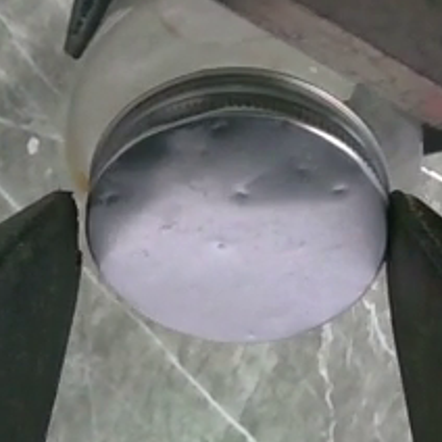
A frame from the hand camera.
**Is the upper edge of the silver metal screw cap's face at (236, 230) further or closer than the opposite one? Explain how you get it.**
Normal (right, down, forward): x=-0.03, y=0.59, z=-0.81
Result: Closer.

